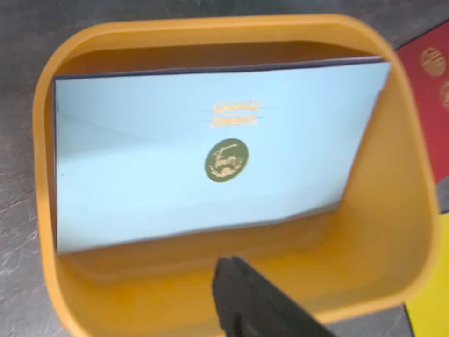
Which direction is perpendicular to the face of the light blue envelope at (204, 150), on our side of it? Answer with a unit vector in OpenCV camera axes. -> [0.56, 0.50, -0.65]
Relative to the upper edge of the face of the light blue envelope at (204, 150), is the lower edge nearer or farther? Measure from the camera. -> farther
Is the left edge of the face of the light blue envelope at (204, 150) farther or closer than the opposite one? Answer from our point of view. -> closer
